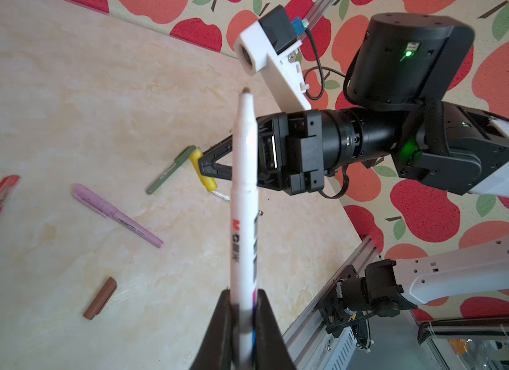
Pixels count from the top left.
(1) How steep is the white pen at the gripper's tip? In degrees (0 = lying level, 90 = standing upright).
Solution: 34°.
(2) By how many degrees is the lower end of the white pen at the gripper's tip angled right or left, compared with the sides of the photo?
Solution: Left by 1°.
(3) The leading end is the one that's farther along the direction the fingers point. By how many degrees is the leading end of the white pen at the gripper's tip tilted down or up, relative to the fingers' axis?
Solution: Up by 72°.
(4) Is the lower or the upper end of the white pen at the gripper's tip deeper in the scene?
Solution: Lower.
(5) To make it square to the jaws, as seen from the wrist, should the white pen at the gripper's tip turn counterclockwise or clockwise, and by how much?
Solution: Turn it counterclockwise by 1°.
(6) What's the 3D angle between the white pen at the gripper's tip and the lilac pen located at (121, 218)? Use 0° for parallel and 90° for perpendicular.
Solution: 53°.
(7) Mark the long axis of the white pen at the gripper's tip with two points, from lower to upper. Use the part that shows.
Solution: (241, 369) and (246, 87)
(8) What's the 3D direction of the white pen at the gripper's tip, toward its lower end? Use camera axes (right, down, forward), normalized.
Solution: [-0.03, 0.99, 0.16]
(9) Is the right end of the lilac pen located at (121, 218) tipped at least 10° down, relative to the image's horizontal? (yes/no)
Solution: Yes.
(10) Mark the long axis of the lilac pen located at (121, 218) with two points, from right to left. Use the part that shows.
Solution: (162, 244) and (72, 187)
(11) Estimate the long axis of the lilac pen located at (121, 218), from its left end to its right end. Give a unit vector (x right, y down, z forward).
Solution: [0.74, 0.58, 0.33]
